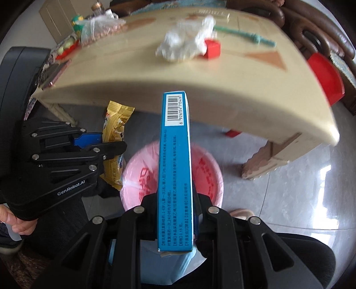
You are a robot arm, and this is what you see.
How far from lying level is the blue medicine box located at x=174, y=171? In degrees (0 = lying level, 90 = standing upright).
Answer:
7 deg
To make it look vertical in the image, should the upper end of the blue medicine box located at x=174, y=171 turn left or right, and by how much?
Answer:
0 deg
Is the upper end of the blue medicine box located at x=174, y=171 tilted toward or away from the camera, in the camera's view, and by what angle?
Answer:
28 deg away
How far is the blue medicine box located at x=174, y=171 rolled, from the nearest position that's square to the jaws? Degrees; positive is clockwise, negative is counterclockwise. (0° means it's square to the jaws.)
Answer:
0
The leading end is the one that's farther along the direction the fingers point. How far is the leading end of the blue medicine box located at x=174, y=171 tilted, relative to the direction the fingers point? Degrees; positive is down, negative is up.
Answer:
-47
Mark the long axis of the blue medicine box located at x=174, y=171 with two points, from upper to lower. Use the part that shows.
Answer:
x=175, y=91 and x=175, y=251
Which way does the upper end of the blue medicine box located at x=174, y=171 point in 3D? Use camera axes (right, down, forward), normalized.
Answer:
x=-0.01, y=-0.86, z=0.51
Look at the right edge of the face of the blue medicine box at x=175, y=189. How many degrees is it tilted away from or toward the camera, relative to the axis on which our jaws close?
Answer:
3 deg toward
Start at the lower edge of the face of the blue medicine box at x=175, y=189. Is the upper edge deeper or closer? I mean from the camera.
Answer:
deeper
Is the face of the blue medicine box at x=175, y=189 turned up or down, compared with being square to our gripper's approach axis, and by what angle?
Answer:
44 deg up
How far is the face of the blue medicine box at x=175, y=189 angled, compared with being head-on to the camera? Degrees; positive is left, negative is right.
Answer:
4
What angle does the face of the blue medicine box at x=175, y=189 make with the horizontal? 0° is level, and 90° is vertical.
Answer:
9 deg
